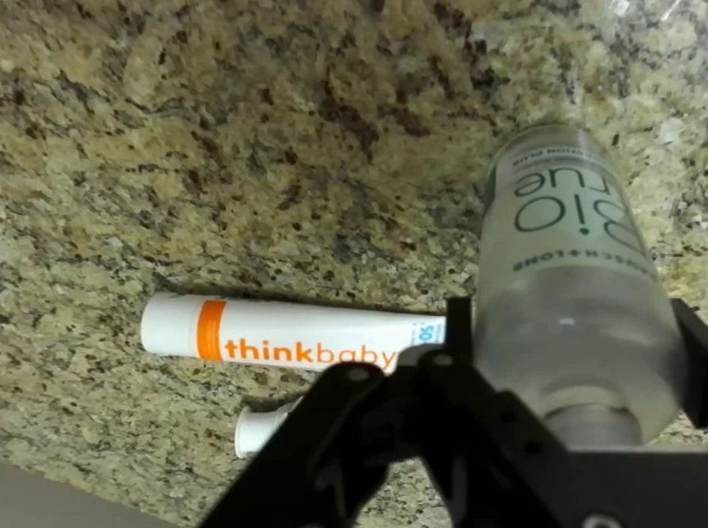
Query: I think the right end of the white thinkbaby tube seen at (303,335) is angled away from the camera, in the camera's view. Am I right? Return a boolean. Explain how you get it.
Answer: Ends: right (443,344); left (141,325)
Axis, left to right (right, down, forward): (0.99, 0.08, -0.09)
Result: False
